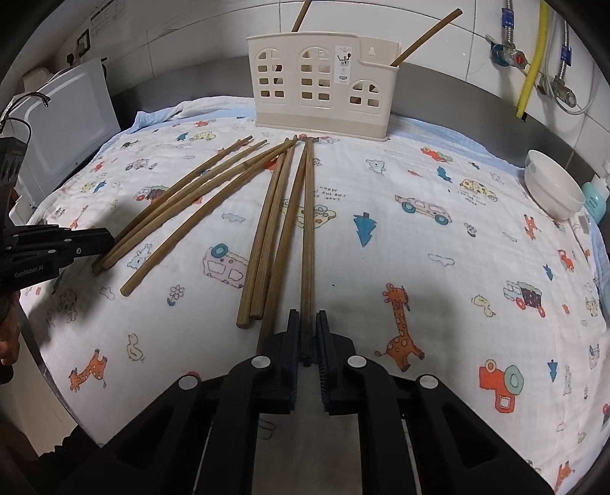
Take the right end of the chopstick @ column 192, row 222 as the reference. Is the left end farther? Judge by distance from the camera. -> no
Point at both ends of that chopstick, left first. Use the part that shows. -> column 123, row 295 and column 270, row 158
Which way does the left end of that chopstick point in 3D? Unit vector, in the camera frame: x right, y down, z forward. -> (-0.51, 0.67, -0.53)
